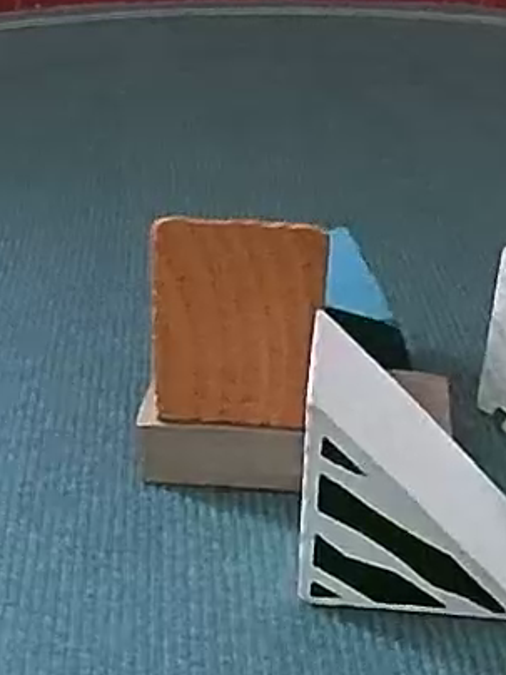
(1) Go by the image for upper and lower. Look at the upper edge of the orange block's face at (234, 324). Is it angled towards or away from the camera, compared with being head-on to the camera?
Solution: Towards the camera
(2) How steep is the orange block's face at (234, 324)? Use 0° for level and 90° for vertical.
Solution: 85°
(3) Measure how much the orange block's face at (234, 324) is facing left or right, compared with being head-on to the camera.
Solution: 3° left
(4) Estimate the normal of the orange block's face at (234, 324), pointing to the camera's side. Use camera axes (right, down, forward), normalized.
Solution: (-0.04, 0.57, -0.82)
